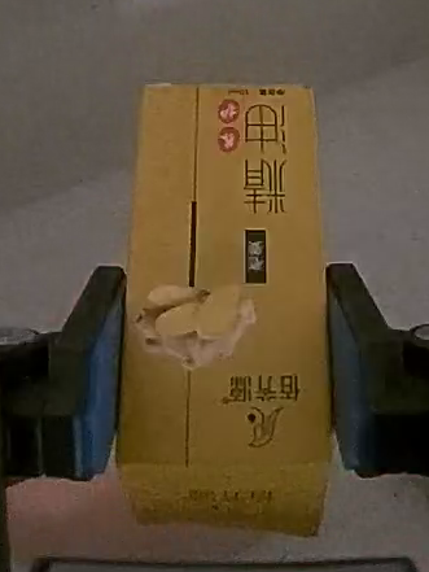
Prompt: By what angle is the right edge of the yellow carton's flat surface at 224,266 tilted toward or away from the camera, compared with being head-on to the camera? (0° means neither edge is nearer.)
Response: 2 degrees away from the camera

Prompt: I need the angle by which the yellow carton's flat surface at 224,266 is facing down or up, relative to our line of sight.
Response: 27 degrees up

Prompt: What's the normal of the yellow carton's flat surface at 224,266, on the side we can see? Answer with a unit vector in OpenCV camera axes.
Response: [0.02, -0.44, -0.90]

